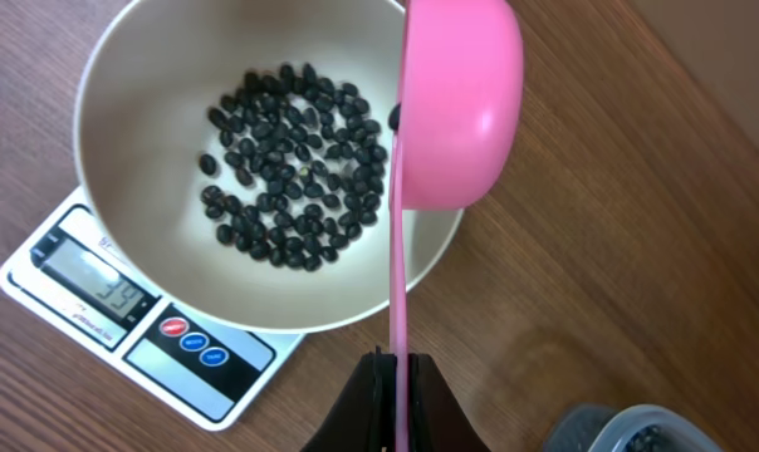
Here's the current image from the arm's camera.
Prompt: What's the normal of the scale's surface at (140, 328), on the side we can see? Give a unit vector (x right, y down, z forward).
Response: (0.17, 0.00, -0.99)

